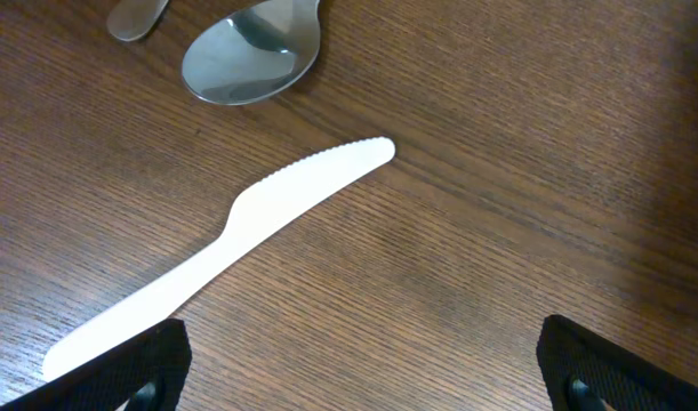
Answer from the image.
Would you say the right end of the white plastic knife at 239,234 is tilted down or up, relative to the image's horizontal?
Up.
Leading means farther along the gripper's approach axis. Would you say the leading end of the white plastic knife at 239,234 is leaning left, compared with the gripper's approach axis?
No.
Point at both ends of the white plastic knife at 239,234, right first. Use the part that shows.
382,127 and 45,379
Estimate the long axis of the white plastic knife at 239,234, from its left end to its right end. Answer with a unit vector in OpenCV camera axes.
x=0.80, y=-0.60, z=-0.02
